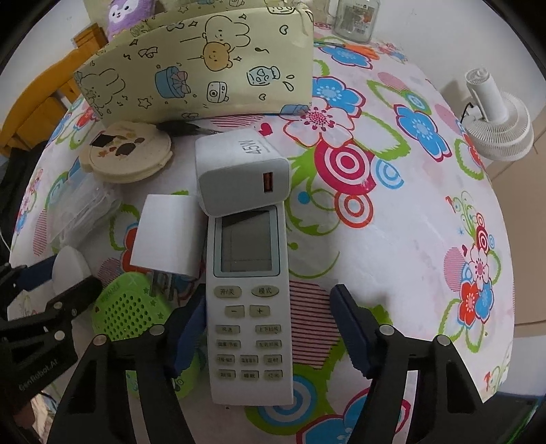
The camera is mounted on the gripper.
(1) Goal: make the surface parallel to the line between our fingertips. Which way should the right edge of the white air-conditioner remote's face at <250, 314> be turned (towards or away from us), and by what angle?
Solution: 0 degrees.
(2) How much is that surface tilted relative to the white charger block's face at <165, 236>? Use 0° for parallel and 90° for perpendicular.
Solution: 2 degrees.
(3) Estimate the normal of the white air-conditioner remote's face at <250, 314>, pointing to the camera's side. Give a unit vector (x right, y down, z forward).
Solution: [0.00, -0.37, -0.93]
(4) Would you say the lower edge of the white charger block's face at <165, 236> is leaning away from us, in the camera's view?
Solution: No.
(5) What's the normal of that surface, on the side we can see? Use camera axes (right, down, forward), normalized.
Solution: [0.01, -0.35, -0.94]
